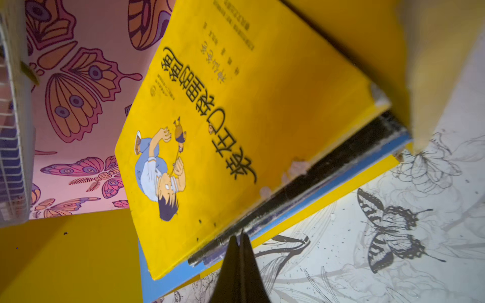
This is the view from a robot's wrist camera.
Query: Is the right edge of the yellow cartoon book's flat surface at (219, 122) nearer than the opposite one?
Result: Yep
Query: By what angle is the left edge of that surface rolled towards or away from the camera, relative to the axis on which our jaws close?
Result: Away by 42°
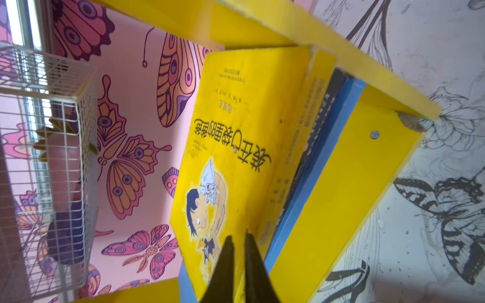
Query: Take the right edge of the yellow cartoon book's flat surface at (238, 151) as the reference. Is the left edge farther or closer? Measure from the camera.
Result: Farther
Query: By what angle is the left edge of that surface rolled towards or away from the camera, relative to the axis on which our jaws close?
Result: Away by 55°
